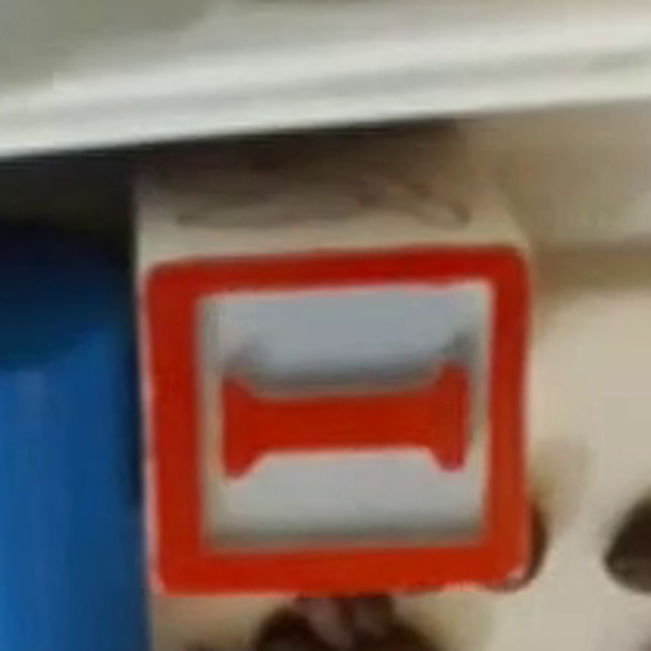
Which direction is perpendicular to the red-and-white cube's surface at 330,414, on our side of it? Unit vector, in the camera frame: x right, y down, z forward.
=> [0.09, 0.37, -0.92]
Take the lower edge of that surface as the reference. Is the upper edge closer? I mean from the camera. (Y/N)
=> Y
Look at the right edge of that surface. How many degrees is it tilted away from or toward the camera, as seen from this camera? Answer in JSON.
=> {"direction": "away", "degrees": 5}
